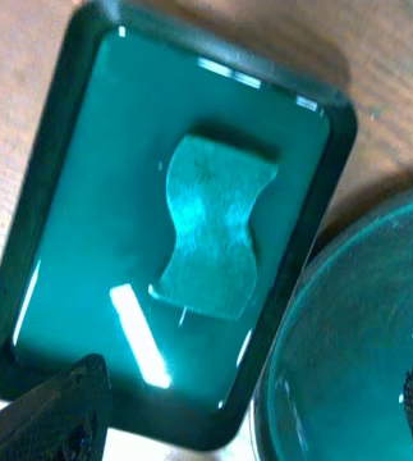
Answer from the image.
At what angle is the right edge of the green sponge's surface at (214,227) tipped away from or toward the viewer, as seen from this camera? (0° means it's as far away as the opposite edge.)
0 degrees
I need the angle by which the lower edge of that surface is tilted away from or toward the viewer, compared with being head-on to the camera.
away from the viewer by 14 degrees
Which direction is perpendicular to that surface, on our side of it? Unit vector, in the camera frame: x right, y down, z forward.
[-0.01, 0.24, -0.97]
